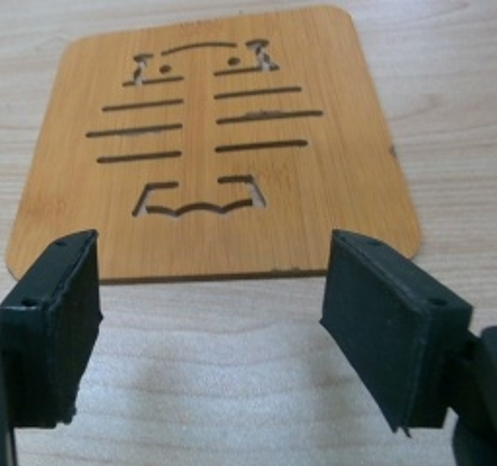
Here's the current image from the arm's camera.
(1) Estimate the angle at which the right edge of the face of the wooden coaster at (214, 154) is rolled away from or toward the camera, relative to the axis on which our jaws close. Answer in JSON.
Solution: {"direction": "toward", "degrees": 9}
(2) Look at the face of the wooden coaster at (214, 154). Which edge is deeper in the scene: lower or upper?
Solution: upper
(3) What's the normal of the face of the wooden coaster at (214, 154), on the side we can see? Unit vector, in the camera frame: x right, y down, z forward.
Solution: (-0.01, -0.52, -0.85)
